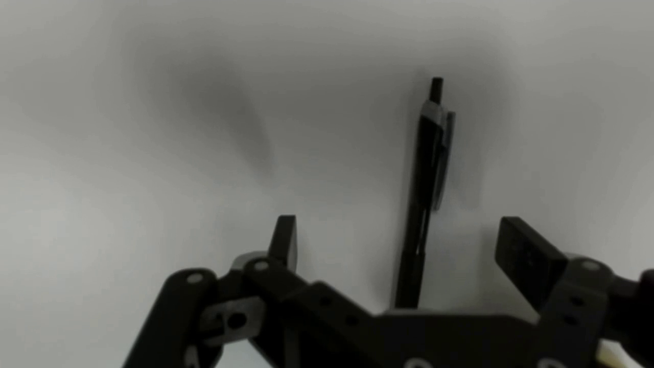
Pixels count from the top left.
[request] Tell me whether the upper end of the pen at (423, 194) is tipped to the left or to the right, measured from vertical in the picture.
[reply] Right.
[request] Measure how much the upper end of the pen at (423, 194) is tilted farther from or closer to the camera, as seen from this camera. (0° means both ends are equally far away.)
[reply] 19° closer.
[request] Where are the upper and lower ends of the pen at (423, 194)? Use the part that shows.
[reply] (443, 78) and (404, 309)
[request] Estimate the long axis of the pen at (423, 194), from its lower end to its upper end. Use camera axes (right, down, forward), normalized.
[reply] [0.08, -0.95, -0.31]
